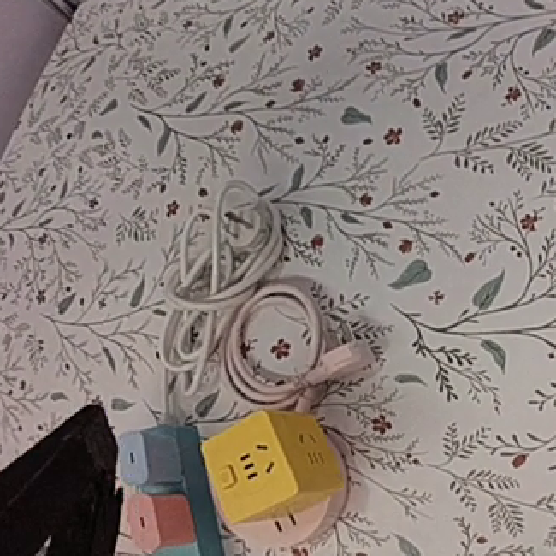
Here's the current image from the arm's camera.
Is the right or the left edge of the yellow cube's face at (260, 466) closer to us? The right edge.
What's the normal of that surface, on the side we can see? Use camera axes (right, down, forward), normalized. x=-0.54, y=-0.28, z=-0.79
